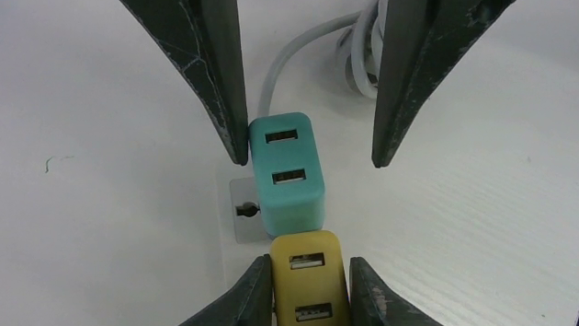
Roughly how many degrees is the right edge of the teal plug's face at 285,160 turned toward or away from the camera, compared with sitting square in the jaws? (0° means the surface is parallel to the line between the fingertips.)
away by 1°
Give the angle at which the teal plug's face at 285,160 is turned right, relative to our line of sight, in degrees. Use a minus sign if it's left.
-4
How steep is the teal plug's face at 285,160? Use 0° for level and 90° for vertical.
1°
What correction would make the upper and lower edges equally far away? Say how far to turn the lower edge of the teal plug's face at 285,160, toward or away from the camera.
turn it away from the camera by 26°
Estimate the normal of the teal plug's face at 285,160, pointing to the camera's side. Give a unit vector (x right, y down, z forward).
x=-0.05, y=-0.44, z=-0.90
